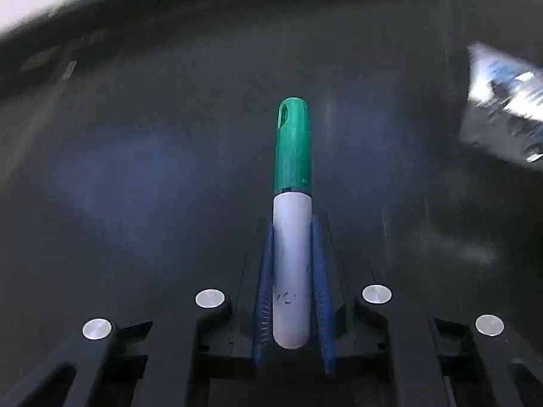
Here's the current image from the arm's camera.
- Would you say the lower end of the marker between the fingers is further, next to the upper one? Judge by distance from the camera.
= no
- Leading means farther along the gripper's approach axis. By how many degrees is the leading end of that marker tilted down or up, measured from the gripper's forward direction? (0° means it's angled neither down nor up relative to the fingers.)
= 40 degrees up
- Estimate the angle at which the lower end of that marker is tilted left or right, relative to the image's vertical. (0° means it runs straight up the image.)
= 1 degree left
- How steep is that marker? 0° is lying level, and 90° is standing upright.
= 2 degrees
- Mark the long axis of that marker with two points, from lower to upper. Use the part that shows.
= column 290, row 348 and column 294, row 97
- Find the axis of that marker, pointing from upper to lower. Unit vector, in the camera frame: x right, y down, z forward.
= (-0.04, 0.91, -0.41)
